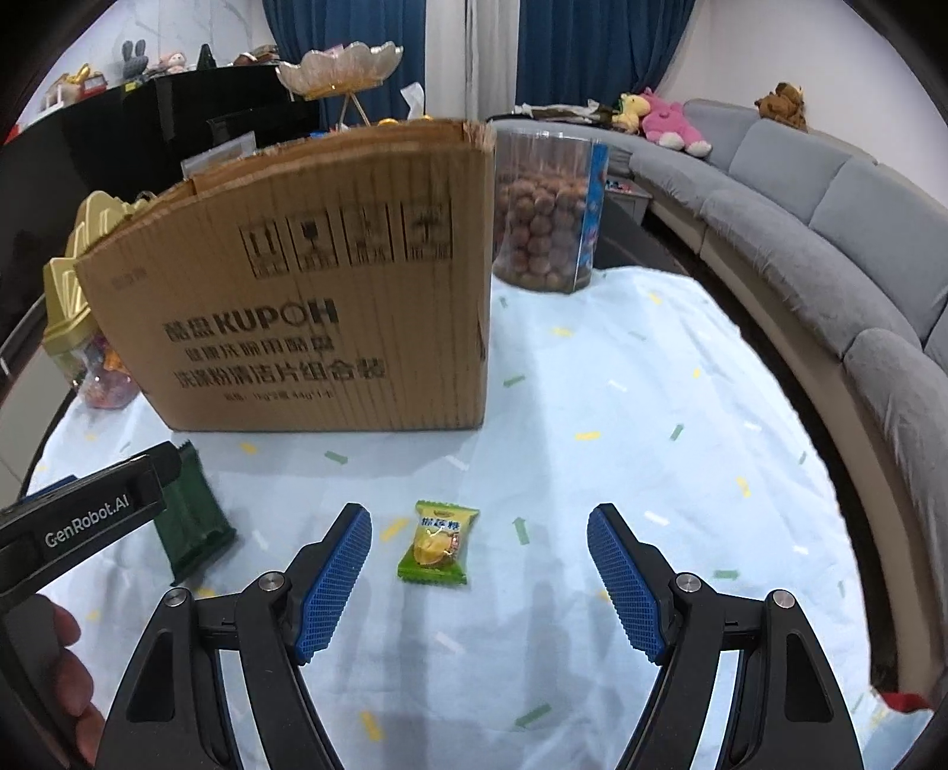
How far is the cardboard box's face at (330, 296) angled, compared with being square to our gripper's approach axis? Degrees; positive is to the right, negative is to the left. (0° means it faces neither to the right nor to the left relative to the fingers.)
3
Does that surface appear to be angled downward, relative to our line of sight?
yes
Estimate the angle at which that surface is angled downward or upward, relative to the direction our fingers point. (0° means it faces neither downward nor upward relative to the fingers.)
36° down
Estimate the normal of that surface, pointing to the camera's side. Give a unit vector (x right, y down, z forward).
x=0.03, y=0.73, z=-0.68
